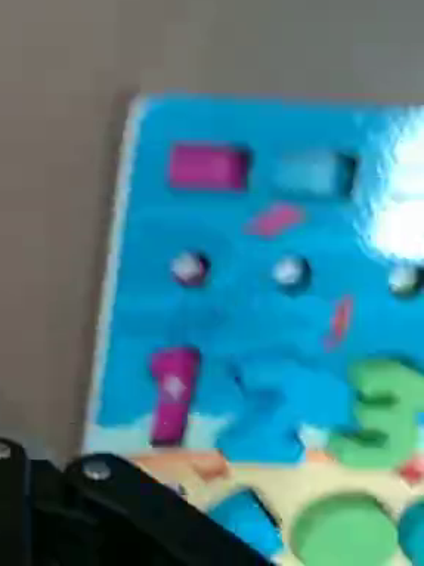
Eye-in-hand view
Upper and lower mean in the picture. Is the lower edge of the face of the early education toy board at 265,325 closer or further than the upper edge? Further.
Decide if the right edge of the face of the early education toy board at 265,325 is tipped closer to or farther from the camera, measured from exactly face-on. Farther.
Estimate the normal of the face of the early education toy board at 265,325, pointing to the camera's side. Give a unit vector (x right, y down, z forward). [0.38, 0.34, -0.86]
